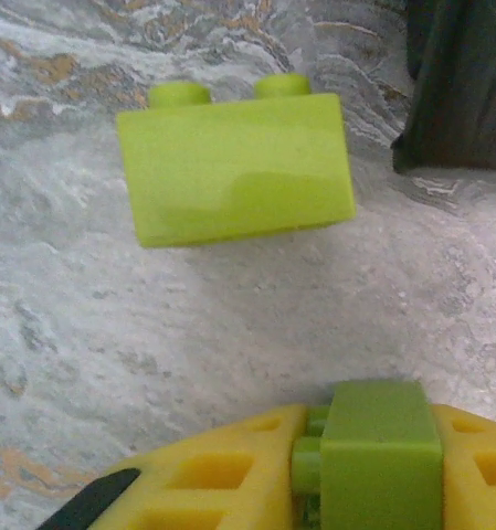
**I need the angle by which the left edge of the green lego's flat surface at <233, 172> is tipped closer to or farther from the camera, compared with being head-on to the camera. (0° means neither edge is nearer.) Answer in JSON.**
{"direction": "farther", "degrees": 6}

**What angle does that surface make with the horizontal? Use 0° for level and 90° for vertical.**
2 deg

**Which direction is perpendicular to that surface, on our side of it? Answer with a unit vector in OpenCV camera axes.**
x=-0.08, y=0.05, z=-1.00

